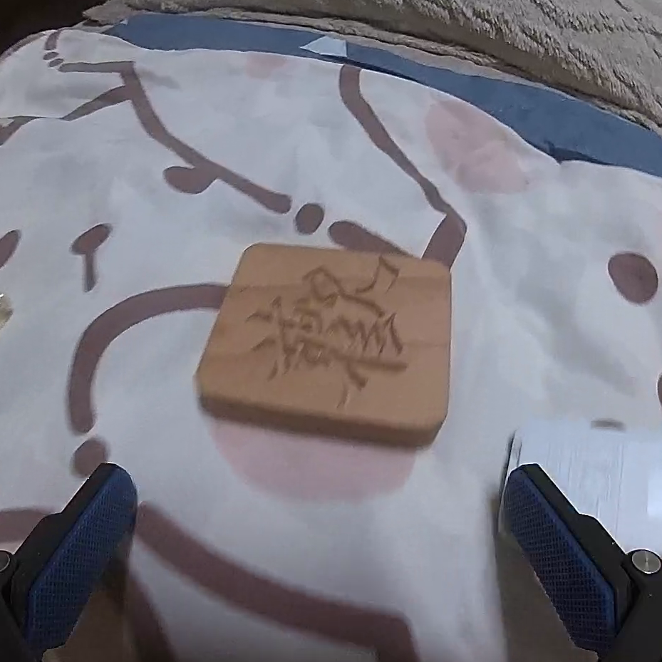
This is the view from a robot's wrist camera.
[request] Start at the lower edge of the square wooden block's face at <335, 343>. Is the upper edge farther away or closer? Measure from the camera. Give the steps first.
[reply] Normal (right, down, forward): [-0.03, -0.56, -0.83]
Result: Farther away
